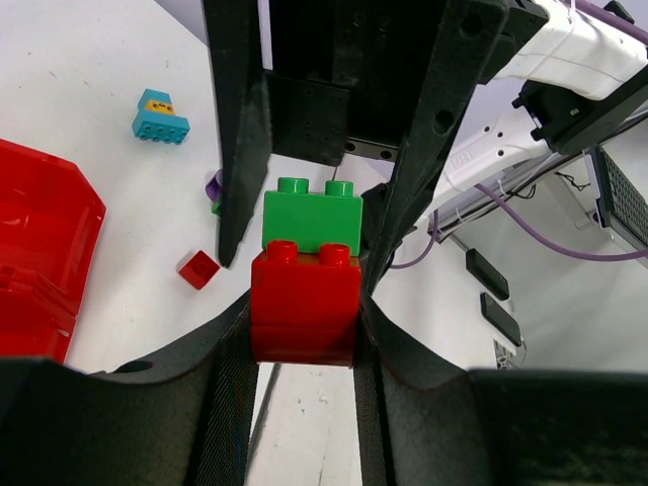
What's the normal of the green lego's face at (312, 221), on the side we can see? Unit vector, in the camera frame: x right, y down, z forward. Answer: (0.06, 0.11, -0.99)
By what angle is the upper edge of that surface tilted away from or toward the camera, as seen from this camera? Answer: Toward by 3 degrees.
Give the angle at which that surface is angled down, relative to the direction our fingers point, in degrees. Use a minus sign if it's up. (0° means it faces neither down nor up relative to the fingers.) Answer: -44
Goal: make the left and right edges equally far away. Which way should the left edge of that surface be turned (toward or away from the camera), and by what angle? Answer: Turn it away from the camera by 2 degrees.
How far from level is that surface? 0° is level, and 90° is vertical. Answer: 54 degrees.
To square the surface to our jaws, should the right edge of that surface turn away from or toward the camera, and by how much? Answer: Turn it toward the camera by 4 degrees.
